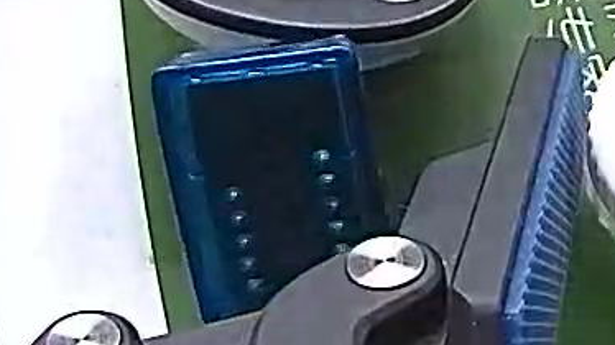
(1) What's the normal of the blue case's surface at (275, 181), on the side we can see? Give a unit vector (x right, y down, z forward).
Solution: (0.15, 0.23, -0.96)
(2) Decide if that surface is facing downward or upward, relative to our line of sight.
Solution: Down.
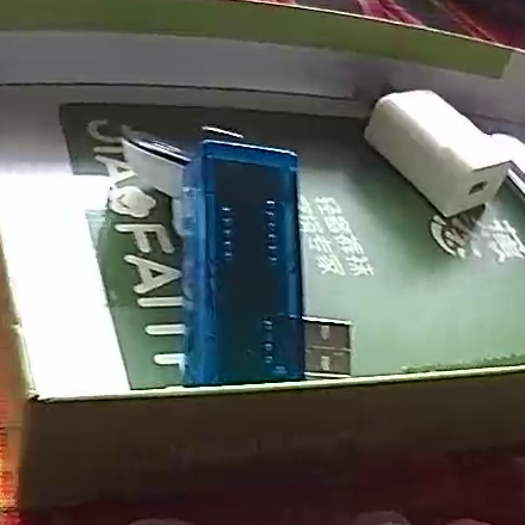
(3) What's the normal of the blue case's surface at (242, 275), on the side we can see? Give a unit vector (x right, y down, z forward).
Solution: (0.41, -0.25, -0.88)
